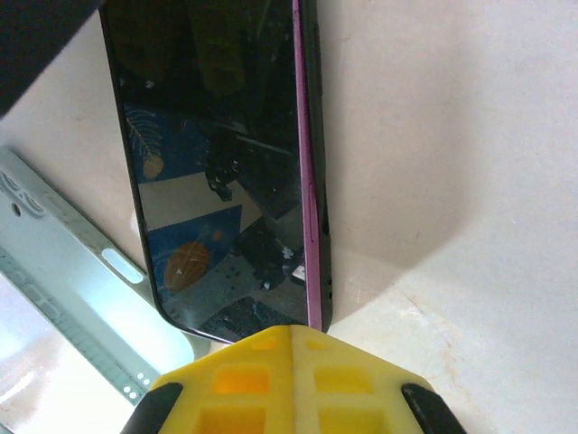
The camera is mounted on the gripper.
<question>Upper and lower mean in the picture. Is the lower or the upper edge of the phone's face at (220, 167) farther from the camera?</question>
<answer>The lower edge</answer>
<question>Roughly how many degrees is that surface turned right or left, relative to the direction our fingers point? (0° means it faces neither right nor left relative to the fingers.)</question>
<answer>23° left</answer>
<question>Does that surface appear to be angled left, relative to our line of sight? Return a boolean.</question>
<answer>True</answer>
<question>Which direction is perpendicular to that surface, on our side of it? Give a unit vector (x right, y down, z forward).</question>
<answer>[-0.39, 0.30, -0.87]</answer>
